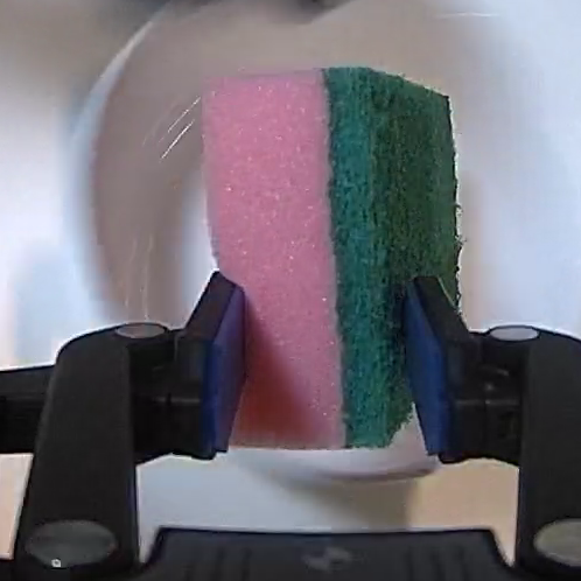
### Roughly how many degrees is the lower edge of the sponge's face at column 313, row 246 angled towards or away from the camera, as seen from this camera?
away from the camera by 3°

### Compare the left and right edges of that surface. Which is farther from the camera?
the left edge

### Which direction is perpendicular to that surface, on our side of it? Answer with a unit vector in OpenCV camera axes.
[-0.20, 0.10, -0.97]

